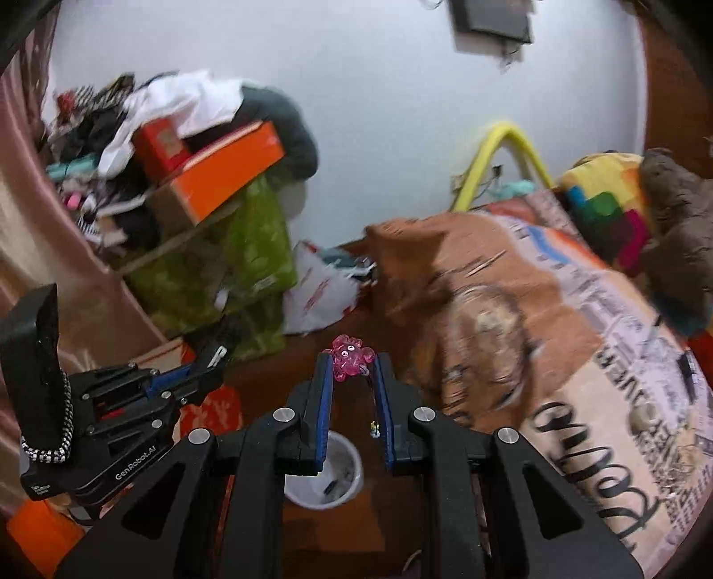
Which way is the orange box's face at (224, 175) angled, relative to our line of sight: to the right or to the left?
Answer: right
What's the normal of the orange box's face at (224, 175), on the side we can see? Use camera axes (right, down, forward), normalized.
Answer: x=0.87, y=0.08, z=-0.49
